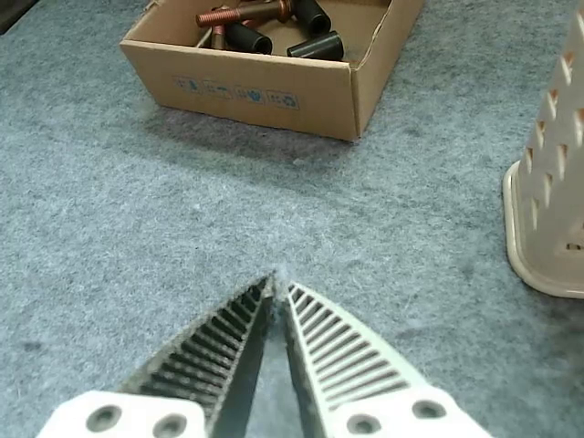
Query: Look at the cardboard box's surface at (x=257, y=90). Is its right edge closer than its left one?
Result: yep
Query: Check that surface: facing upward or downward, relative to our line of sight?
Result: down
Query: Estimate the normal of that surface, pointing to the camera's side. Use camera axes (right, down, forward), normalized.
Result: [-0.40, 0.82, -0.42]
